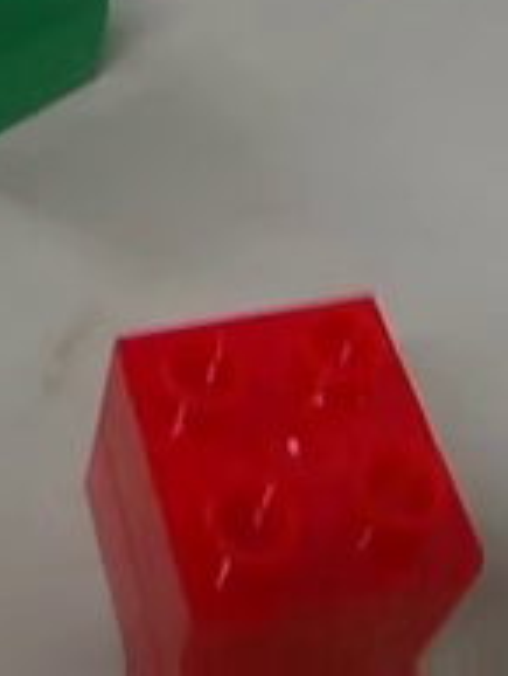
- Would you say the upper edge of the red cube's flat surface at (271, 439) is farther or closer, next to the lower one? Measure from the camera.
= farther
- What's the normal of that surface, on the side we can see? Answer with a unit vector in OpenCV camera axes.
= x=0.08, y=-0.49, z=-0.87
